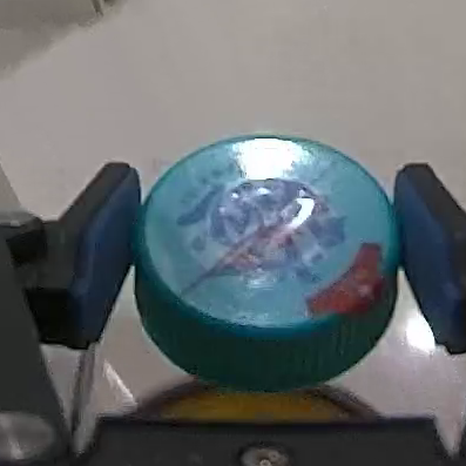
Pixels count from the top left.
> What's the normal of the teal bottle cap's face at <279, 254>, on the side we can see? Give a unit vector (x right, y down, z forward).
[-0.04, -0.62, -0.78]
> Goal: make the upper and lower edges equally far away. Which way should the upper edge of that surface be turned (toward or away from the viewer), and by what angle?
Turn it 37° toward the viewer.
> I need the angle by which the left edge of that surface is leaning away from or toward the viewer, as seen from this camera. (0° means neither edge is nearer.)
0°.
